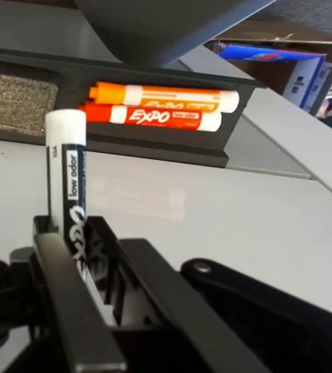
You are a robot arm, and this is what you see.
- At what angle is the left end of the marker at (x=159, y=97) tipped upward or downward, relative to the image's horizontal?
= Up by 4 deg
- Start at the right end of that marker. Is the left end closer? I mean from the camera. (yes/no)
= Yes
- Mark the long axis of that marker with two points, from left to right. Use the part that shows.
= (x=89, y=91) and (x=238, y=103)
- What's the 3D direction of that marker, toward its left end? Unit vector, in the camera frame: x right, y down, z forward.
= x=-0.93, y=-0.09, z=-0.36
